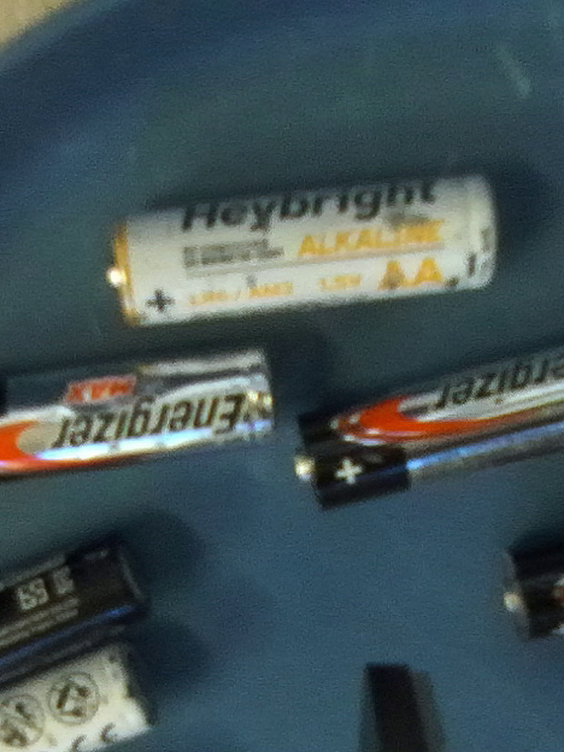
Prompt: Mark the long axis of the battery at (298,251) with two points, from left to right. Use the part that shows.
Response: (108,278) and (495,223)

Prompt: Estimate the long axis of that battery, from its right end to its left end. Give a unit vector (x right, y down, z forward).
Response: [-0.99, 0.13, -0.04]

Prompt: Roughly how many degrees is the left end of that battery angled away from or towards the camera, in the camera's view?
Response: Towards the camera by 4 deg

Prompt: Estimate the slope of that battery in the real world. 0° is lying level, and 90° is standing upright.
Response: 2 deg

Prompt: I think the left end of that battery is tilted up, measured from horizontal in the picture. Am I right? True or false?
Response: False

